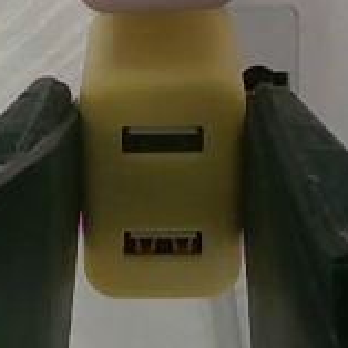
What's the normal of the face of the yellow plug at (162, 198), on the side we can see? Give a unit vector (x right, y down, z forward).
[0.02, 0.46, -0.89]
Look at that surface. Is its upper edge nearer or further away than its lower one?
nearer
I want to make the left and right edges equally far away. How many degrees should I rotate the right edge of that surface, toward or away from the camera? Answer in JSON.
{"turn": "toward", "degrees": 1}
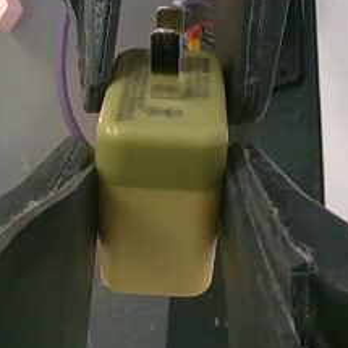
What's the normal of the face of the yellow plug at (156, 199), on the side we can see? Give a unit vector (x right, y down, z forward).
[-0.04, 0.56, -0.83]
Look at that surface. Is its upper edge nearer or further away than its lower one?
nearer
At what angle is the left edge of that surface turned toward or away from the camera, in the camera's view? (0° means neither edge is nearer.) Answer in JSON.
{"direction": "away", "degrees": 5}
